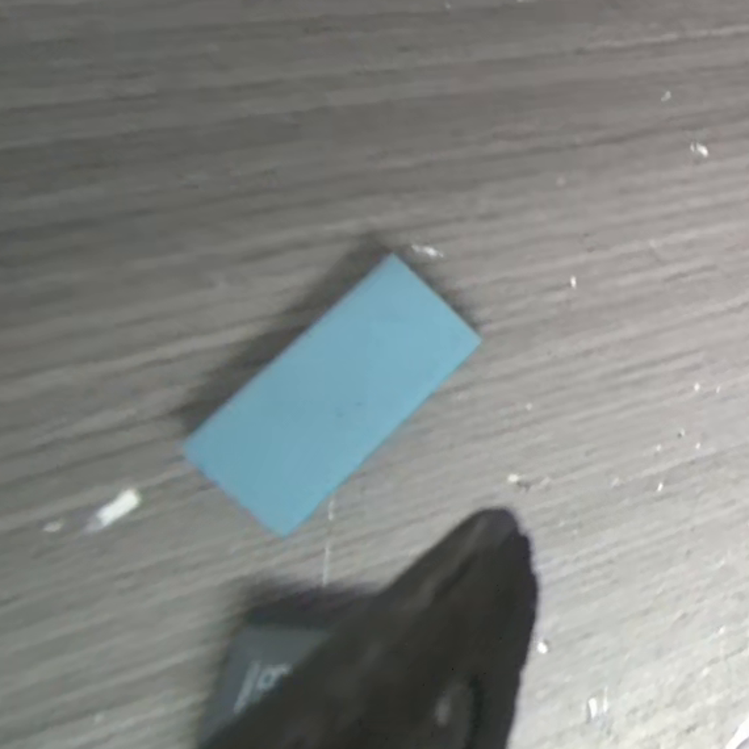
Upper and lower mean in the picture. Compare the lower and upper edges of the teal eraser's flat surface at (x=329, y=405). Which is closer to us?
Upper.
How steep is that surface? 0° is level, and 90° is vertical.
1 degree.
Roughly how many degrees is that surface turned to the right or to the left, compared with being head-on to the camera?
3 degrees left.
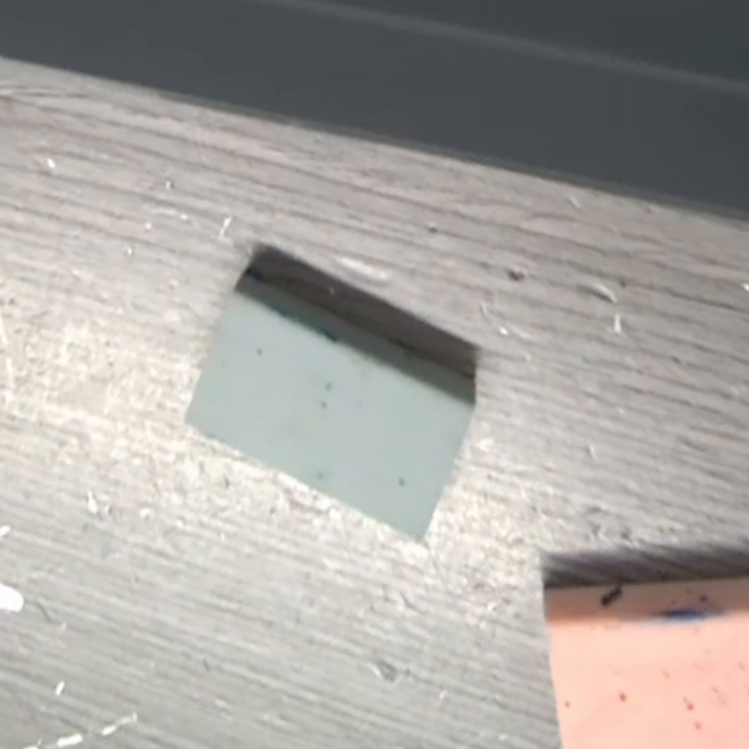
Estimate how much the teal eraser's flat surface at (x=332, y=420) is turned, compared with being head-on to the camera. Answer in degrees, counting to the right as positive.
-13
